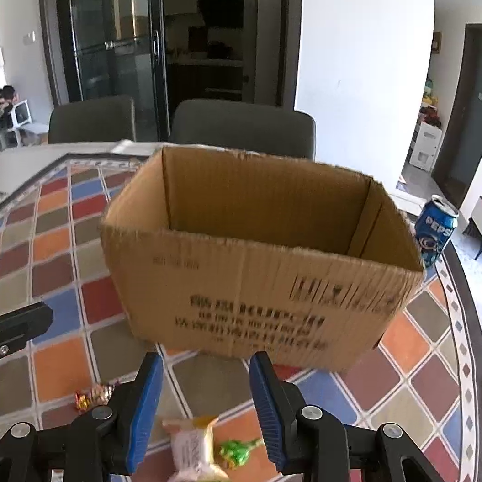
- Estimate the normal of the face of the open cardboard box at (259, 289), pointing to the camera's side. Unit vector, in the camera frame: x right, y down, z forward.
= (-0.13, 0.63, -0.77)
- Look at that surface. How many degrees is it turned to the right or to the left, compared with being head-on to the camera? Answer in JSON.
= {"direction": "left", "degrees": 8}
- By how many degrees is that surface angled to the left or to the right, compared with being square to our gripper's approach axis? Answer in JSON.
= {"direction": "left", "degrees": 15}
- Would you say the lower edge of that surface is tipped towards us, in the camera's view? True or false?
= False
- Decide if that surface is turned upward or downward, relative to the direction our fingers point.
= Down
